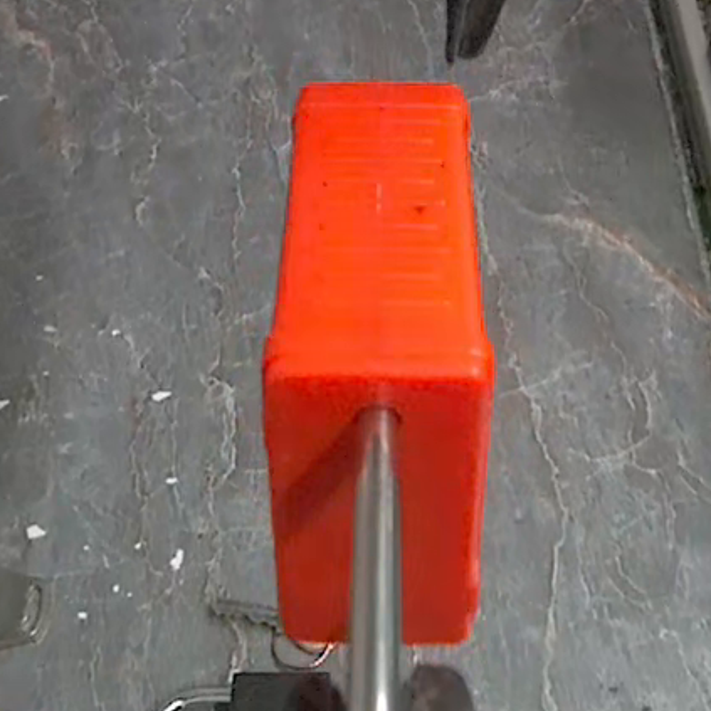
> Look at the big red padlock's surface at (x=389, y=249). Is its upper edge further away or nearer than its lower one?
Further away
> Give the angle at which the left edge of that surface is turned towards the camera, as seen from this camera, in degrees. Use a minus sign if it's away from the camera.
-2
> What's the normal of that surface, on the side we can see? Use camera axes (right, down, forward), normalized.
[-0.04, -0.71, -0.70]
